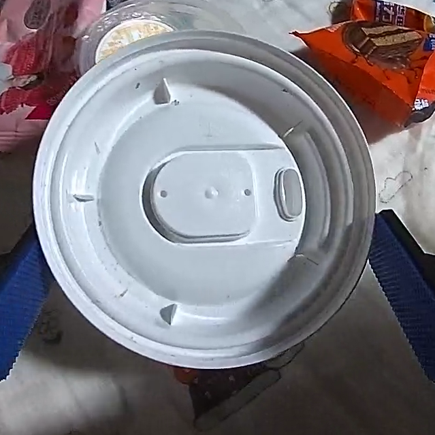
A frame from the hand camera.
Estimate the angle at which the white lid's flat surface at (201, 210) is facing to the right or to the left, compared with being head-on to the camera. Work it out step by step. Normal (right, down, forward): (0.16, -0.20, -0.97)
Result: Right by 7 deg.
